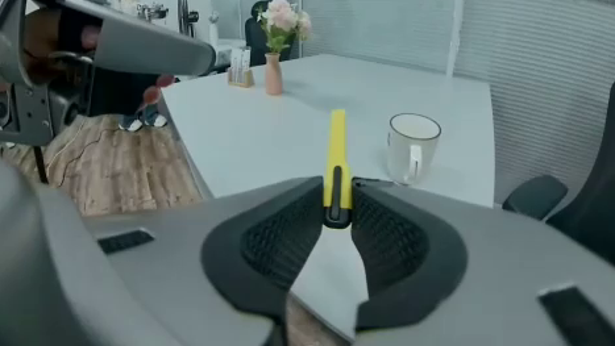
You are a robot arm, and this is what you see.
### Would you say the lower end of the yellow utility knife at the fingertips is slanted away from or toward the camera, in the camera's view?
Toward.

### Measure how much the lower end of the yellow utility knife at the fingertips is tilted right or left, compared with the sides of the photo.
1° left.

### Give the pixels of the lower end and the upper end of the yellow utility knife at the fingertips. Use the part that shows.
(336, 228) and (338, 109)

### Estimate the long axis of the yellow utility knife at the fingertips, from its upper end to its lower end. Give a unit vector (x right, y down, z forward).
(-0.14, 0.74, -0.66)

